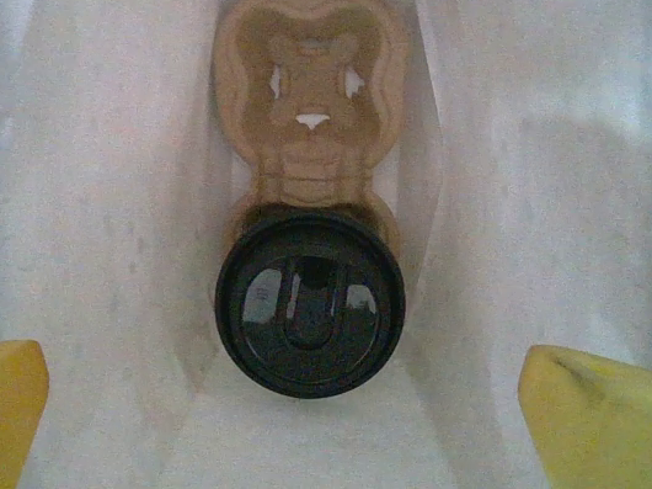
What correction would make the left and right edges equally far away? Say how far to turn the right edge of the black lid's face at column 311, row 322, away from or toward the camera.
turn it 1° toward the camera
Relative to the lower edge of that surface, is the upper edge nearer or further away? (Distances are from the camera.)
nearer
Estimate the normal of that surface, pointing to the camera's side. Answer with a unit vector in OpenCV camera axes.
(0.04, 0.21, -0.98)
